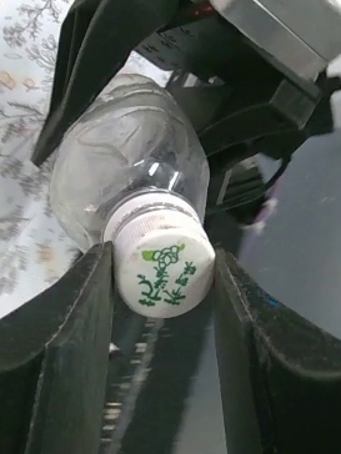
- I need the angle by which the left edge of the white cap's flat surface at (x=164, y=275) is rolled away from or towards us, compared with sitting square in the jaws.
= 13 deg towards
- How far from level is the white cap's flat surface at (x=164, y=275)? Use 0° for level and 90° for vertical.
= 48 deg
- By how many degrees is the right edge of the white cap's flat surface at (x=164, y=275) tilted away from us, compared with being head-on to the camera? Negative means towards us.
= 14
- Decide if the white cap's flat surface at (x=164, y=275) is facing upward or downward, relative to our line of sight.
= Down
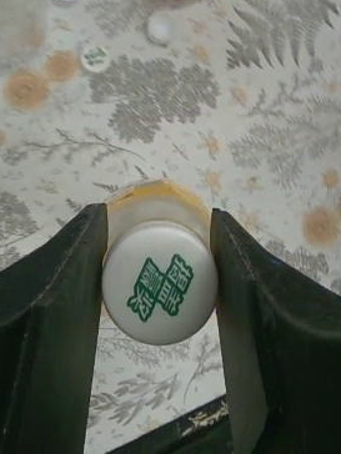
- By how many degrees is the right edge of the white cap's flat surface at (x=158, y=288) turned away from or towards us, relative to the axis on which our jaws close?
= 1 deg away
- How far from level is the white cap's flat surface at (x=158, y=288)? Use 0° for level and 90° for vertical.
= 15 deg
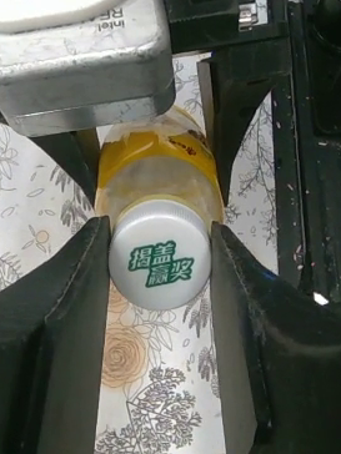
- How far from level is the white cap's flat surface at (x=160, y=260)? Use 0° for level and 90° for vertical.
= 42 deg
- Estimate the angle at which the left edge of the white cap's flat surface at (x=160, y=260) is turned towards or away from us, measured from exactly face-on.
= 1 deg towards
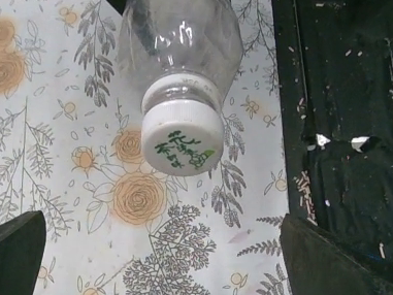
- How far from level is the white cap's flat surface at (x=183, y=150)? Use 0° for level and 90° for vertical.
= 65 deg
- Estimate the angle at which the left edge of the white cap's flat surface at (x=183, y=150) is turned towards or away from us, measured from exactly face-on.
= 2 deg away
